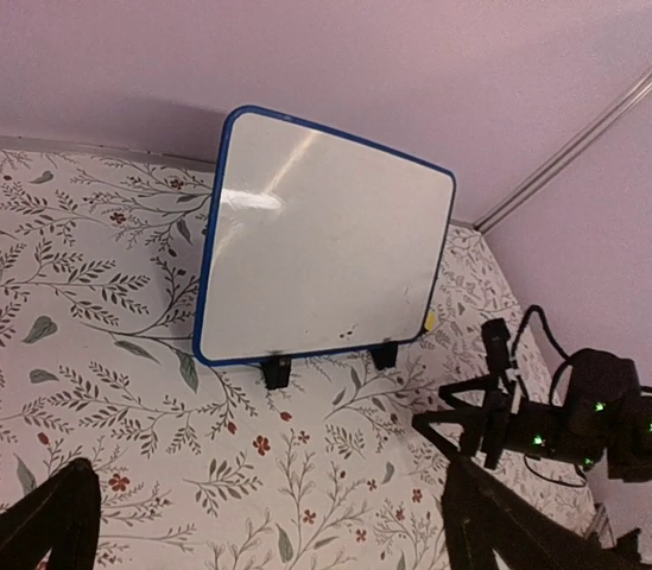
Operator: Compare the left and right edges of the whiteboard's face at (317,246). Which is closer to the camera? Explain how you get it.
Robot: Normal (right, down, forward): x=0.62, y=0.29, z=-0.73
Result: the left edge
